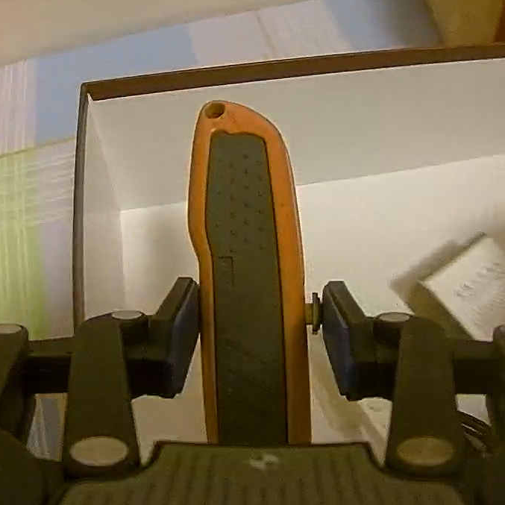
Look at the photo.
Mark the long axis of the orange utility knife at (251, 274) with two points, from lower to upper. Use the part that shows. (268, 448) and (235, 99)
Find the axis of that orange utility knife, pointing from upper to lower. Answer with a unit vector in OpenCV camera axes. x=0.09, y=0.95, z=-0.30
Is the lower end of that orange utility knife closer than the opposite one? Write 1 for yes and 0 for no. 1
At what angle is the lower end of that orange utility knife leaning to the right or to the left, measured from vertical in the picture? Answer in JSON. {"direction": "right", "degrees": 5}
